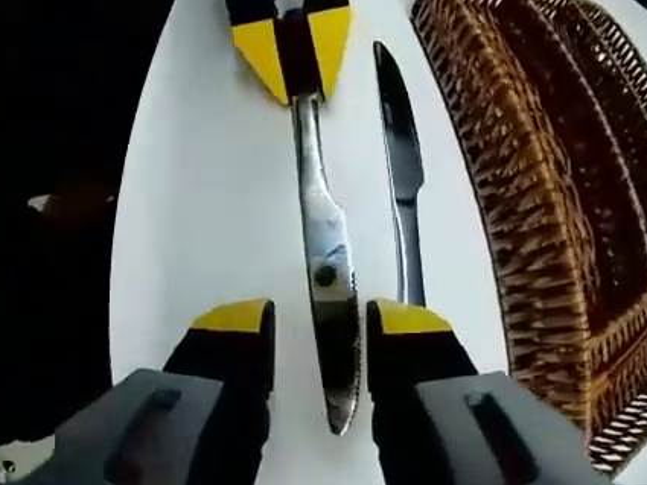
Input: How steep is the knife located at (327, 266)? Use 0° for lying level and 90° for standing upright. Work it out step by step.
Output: Ends: upper (301, 95); lower (353, 432)
Axis, lower to upper (right, down, forward): x=-0.15, y=-0.97, z=0.21
Up: x=0.09, y=-0.21, z=-0.97
Result: 1 degree
